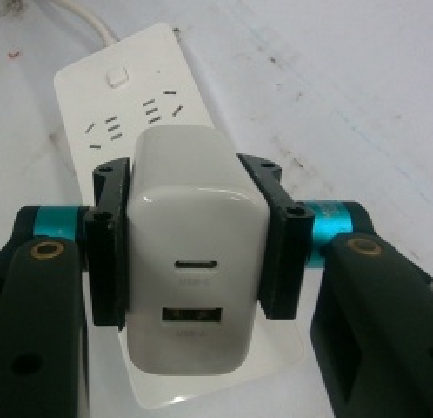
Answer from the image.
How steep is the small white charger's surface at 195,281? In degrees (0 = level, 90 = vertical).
40 deg
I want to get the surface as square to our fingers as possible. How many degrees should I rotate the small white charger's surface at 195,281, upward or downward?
turn it 3 deg up
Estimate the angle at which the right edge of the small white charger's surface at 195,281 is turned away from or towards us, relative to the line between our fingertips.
1 deg towards
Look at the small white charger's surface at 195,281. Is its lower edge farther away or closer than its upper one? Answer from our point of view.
farther away
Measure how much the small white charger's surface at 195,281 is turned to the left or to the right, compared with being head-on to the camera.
5 deg right
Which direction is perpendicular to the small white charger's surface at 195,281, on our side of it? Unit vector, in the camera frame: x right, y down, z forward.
x=0.14, y=0.35, z=-0.93
